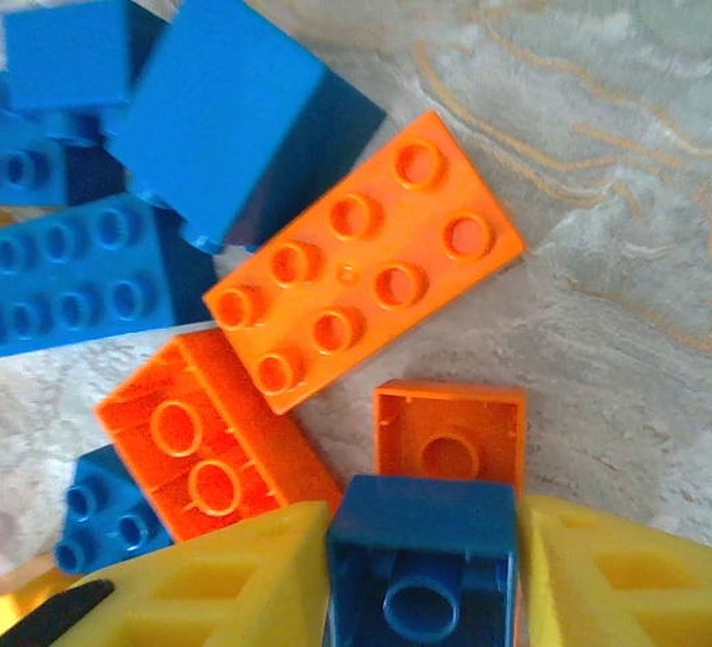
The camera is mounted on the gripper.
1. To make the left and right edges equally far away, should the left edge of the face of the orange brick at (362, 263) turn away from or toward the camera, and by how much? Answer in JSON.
{"turn": "toward", "degrees": 21}
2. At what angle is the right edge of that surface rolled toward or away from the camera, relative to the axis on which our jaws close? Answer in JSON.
{"direction": "toward", "degrees": 15}
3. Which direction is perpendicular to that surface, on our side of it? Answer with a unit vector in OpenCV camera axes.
x=-0.37, y=0.13, z=-0.92
